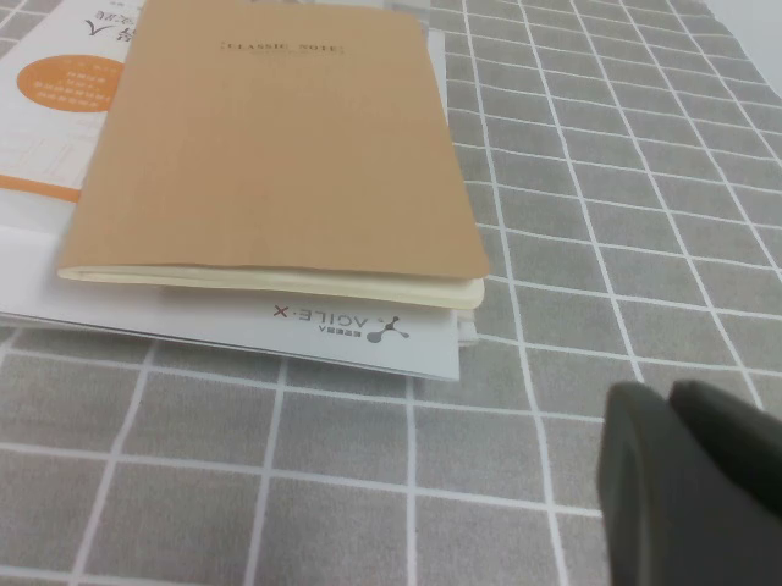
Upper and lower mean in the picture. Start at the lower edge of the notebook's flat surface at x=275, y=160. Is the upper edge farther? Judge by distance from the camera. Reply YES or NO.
YES

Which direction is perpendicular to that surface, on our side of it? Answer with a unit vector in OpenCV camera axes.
x=0.13, y=-0.72, z=-0.69

